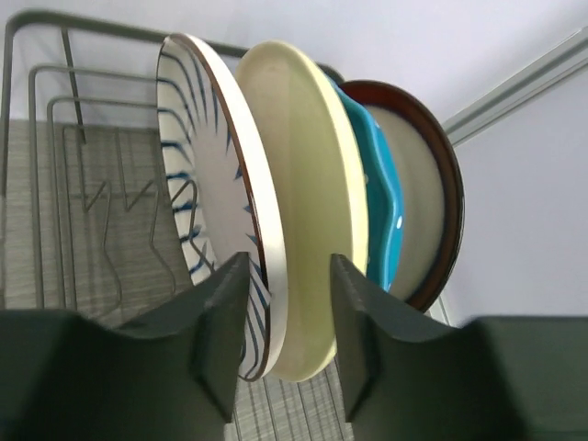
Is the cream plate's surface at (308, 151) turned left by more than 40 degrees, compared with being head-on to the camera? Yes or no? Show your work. Normal (right, down, forward): [-0.83, 0.06, -0.55]
Result: Yes
